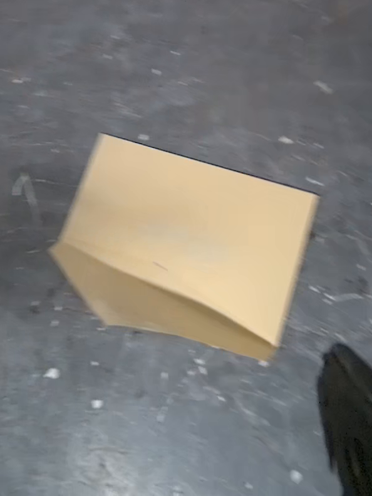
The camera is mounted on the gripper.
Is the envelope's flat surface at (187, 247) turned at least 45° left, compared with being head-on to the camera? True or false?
false

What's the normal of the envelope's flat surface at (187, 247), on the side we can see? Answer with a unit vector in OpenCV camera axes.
x=-0.38, y=-0.15, z=-0.91

